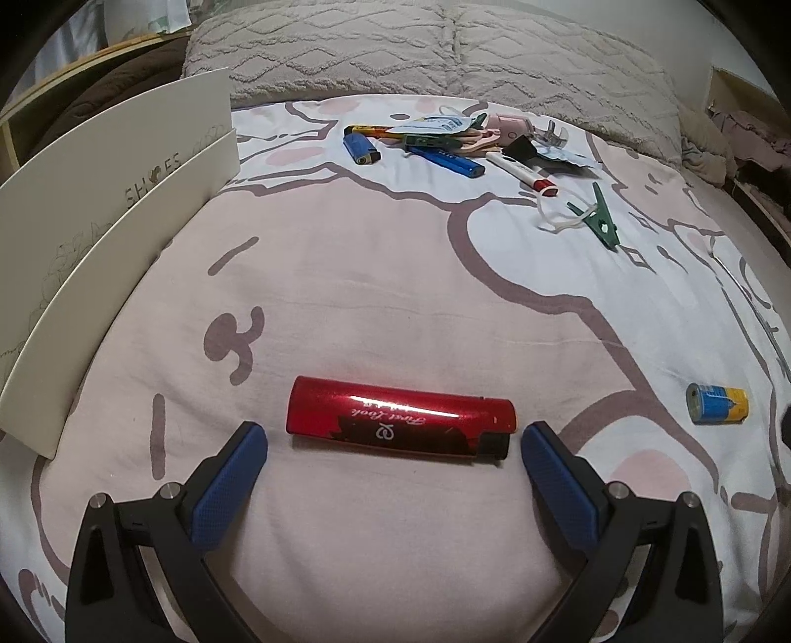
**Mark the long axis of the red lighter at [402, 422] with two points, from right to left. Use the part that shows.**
[516, 435] and [288, 402]

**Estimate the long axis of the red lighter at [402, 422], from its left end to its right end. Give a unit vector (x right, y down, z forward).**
(0.99, 0.14, -0.07)

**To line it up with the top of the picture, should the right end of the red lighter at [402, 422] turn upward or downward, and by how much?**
Turn it 8° upward

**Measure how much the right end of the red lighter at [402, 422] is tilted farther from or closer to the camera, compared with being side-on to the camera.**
0°

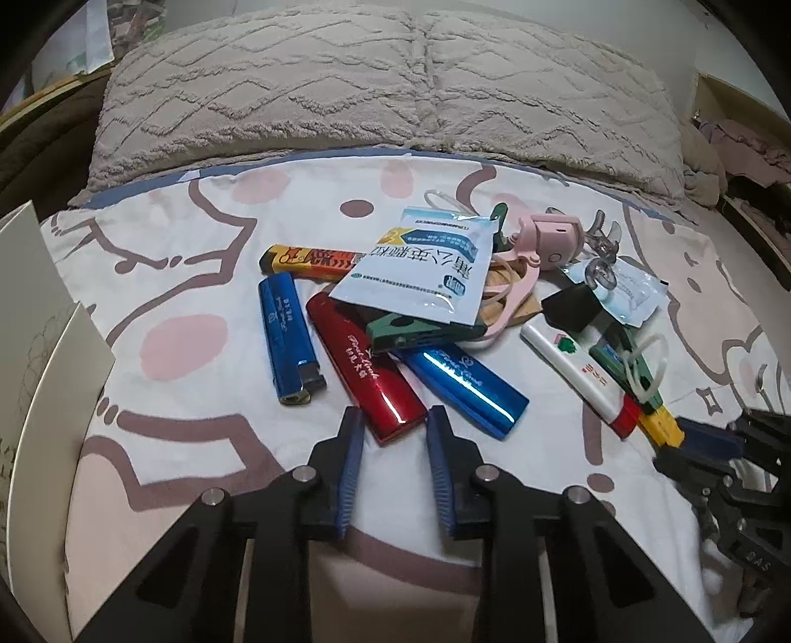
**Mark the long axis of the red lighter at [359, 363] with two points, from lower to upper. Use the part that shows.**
[405, 431] and [315, 294]

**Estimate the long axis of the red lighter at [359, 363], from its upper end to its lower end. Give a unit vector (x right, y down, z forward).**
(0.54, 0.66, -0.52)

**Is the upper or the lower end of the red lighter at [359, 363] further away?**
The upper end

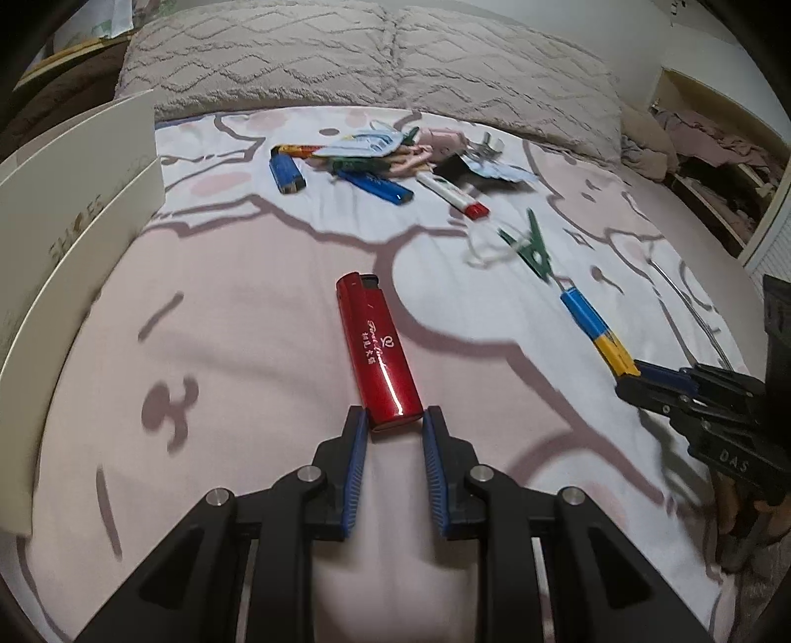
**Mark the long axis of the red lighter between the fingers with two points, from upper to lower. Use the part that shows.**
[351, 273] and [398, 425]

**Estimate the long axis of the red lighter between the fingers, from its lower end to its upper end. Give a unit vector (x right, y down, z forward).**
(-0.29, -0.78, 0.55)

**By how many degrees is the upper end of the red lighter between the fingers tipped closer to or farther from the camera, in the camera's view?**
32° farther from the camera

